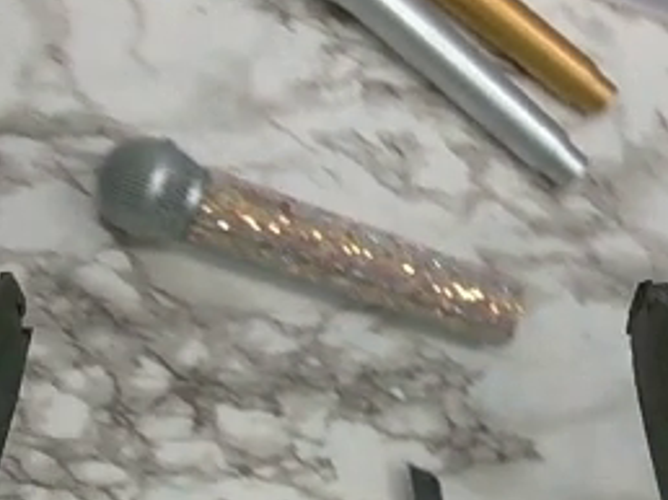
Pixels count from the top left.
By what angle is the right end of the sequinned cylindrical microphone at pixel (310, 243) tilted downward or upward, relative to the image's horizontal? 20° downward
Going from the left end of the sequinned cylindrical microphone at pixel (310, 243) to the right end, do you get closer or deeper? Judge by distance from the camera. deeper
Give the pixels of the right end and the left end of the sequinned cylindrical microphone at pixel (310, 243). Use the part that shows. (519, 318) and (99, 167)
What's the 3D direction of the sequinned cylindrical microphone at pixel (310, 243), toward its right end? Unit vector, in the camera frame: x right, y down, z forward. (0.89, 0.32, 0.32)
